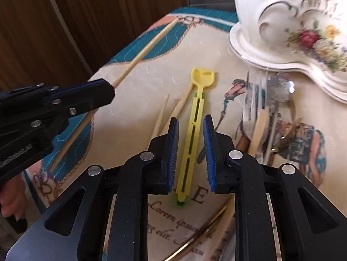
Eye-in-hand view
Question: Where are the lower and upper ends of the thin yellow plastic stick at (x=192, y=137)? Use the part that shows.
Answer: (x=180, y=205) and (x=203, y=68)

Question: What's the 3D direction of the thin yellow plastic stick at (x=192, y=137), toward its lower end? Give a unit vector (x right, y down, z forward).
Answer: x=-0.21, y=0.91, z=-0.37

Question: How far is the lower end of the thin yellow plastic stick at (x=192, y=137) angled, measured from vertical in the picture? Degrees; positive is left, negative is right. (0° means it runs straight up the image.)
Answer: 9

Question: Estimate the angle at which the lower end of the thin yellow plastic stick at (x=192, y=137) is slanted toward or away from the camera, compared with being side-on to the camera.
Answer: Toward by 24 degrees.

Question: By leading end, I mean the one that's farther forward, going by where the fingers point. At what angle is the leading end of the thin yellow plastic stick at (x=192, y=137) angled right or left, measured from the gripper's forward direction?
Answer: Right by 11 degrees.

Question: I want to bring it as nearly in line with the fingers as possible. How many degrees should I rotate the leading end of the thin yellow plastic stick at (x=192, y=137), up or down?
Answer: Turn it down by 35 degrees.

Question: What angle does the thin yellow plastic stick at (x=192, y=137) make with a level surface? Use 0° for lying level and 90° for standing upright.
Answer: 0 degrees.

